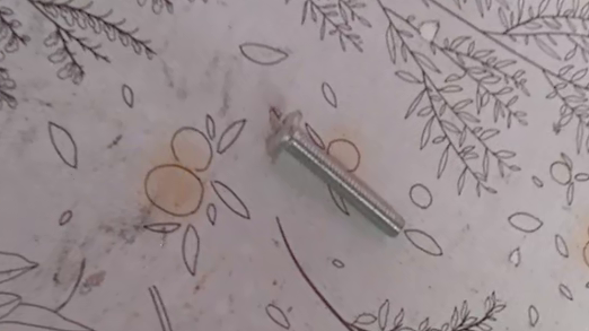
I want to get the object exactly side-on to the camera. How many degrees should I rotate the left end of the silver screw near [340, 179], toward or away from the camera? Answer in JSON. {"turn": "away", "degrees": 10}
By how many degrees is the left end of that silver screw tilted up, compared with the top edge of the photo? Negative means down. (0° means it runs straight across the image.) 40
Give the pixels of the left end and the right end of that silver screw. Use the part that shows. [276, 126] and [402, 230]
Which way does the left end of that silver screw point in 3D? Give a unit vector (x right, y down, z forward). x=-0.79, y=-0.60, z=-0.12
